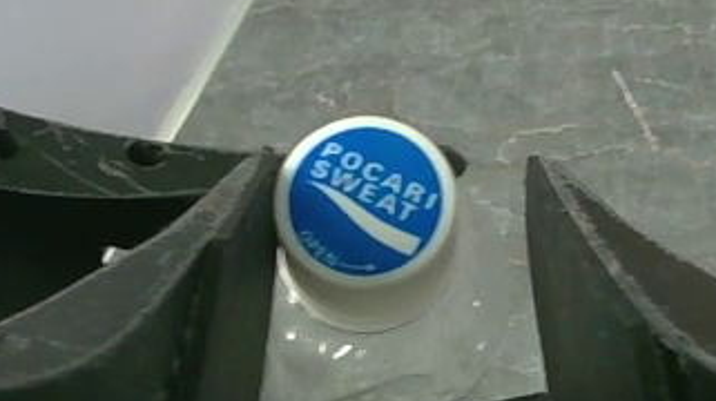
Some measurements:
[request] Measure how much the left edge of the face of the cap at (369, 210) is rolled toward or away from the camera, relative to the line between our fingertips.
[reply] 3 degrees toward
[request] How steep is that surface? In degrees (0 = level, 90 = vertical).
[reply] 29 degrees
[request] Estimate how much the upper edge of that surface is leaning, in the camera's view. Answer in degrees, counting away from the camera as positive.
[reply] 17
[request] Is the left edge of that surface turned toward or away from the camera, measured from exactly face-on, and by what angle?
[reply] 0 degrees
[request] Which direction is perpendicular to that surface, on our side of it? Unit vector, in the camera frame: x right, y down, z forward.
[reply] (-0.02, -0.30, -0.95)
